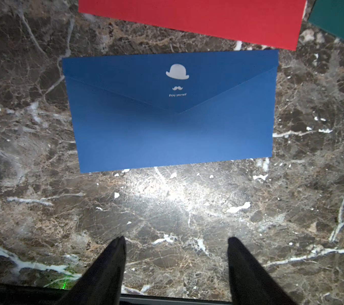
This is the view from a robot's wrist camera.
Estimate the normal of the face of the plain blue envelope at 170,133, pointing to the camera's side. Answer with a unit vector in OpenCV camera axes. [0.08, 0.25, -0.96]
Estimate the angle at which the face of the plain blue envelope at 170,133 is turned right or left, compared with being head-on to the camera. right by 4 degrees
